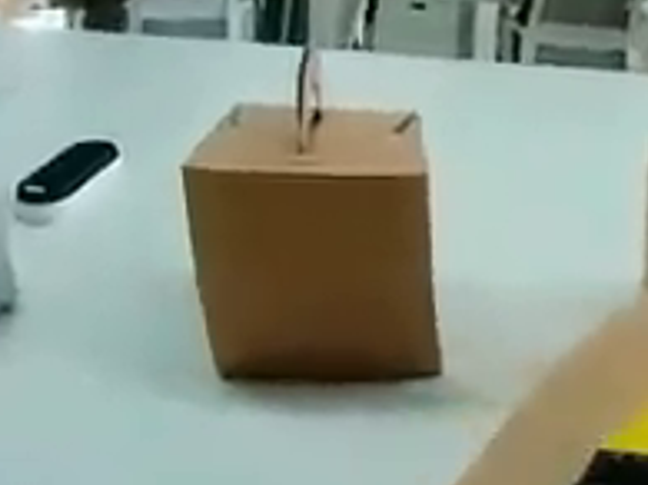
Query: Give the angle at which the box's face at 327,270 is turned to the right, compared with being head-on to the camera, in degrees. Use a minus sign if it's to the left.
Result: -6
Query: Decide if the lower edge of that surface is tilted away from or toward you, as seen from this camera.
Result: away
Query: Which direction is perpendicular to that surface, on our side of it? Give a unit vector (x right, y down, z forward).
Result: x=-0.10, y=0.41, z=-0.90
